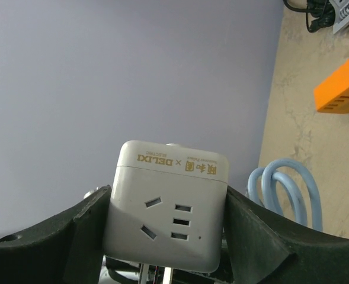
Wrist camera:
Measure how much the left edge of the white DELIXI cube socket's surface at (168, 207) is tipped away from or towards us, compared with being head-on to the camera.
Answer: Towards by 1 degree.
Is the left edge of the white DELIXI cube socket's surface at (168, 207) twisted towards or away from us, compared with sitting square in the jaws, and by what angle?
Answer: Towards by 1 degree.
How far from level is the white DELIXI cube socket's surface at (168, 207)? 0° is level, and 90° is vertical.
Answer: 90 degrees.
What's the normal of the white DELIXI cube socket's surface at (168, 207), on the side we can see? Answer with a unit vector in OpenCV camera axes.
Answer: [0.03, -0.24, -0.97]
